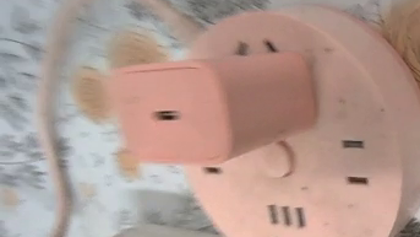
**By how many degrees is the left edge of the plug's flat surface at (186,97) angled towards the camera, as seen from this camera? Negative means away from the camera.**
-47

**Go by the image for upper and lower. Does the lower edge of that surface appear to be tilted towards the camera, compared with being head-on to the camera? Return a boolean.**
False

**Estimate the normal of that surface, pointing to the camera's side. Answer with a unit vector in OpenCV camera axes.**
(-0.69, 0.22, -0.69)

